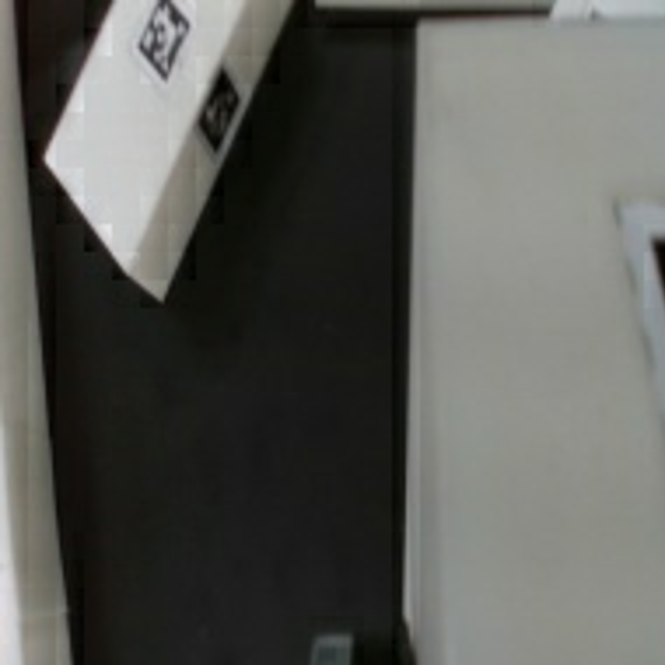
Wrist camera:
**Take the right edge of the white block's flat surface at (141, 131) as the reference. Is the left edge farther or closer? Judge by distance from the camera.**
Farther.

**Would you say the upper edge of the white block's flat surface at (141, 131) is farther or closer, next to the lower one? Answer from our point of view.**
Farther.

